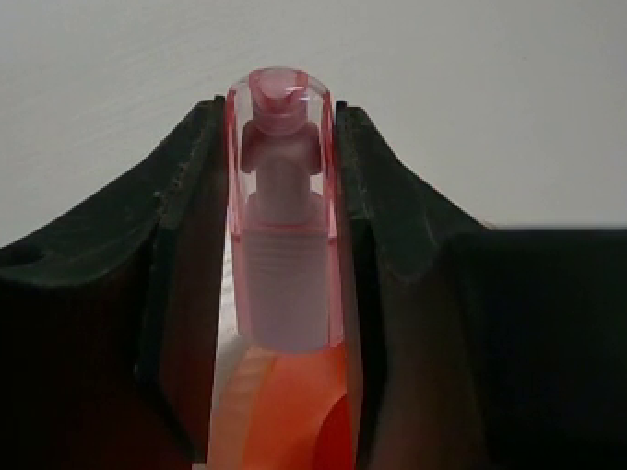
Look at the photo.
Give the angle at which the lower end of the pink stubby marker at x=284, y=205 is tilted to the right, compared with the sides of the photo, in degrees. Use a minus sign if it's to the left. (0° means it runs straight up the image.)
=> 3
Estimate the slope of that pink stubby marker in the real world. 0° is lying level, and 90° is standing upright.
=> 54°.
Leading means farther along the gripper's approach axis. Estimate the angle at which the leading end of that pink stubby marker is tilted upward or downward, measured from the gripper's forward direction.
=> 72° up.
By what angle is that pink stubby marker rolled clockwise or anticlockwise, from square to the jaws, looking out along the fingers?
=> 0°.
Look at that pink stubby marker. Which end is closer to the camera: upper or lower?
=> Upper.
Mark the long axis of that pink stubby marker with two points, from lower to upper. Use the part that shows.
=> x=291, y=352 and x=278, y=68
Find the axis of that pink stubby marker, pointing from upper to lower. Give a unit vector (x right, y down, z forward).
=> (0.01, 0.68, 0.73)
